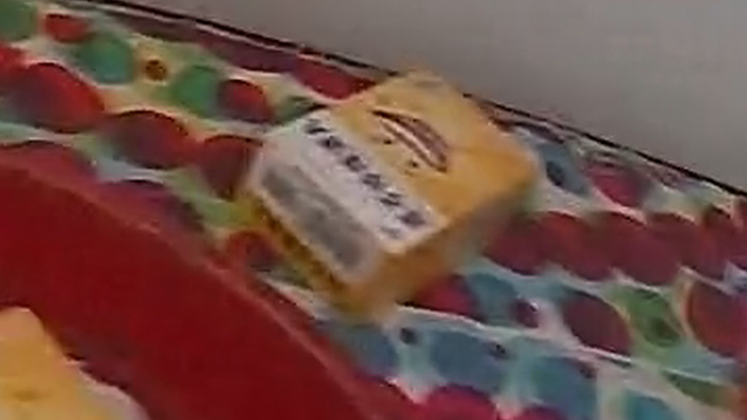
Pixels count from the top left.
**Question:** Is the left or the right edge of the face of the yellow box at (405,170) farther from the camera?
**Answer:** The right edge

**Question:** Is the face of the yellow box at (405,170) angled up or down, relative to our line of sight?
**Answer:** Up

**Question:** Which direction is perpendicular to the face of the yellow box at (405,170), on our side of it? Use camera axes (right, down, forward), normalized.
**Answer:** x=0.41, y=-0.69, z=-0.60

